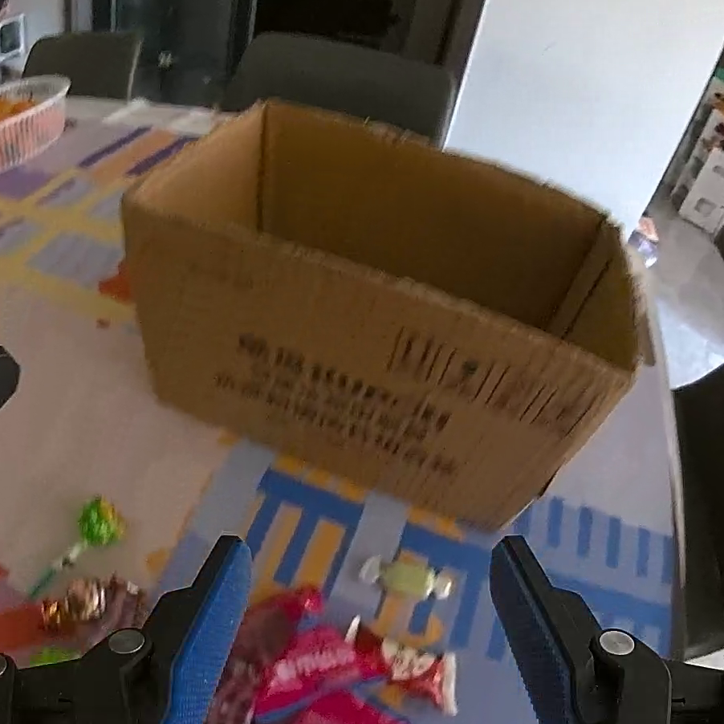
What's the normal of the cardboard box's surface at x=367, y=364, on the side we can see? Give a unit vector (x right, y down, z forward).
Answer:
x=-0.34, y=0.67, z=-0.66
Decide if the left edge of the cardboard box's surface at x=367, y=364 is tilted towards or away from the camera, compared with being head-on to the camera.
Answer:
Away.
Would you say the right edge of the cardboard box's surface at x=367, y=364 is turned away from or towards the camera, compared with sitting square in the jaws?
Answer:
Towards.
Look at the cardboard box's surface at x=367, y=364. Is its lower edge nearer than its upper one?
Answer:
Nope.
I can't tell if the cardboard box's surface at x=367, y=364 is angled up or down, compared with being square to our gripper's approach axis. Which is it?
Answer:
Down.
